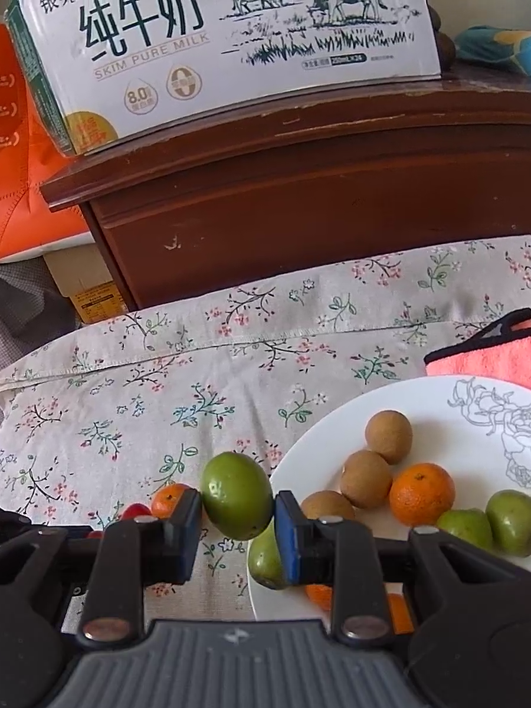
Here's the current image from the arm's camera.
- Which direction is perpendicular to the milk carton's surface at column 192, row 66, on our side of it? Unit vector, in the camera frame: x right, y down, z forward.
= (-0.03, 0.58, -0.81)
